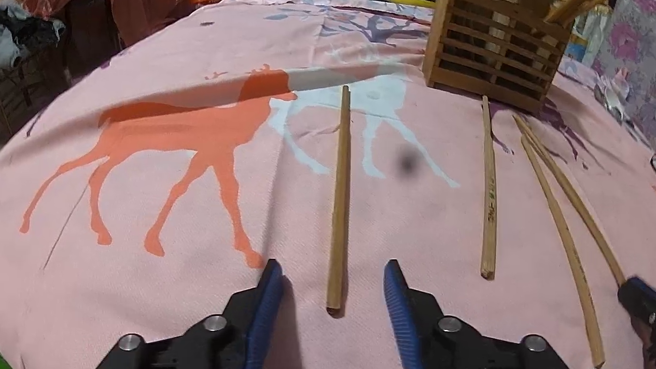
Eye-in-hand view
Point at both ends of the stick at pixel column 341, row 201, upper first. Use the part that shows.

column 347, row 85 and column 333, row 316

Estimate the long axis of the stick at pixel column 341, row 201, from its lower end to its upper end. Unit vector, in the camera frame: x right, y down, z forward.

(0.07, -0.69, 0.72)

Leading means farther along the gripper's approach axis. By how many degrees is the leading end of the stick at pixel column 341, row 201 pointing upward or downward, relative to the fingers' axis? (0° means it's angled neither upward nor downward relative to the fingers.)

30° upward

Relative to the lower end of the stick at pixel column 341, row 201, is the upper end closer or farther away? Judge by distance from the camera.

farther away

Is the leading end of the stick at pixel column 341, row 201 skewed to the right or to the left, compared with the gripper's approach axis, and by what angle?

4° to the right

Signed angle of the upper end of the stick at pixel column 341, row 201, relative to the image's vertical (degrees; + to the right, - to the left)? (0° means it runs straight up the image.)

3

